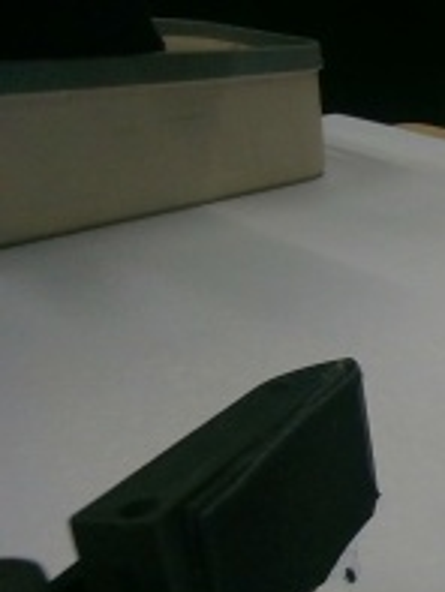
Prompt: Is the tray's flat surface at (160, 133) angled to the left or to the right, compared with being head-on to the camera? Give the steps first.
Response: Normal (right, down, forward): (0.50, 0.29, -0.82)
Result: to the right

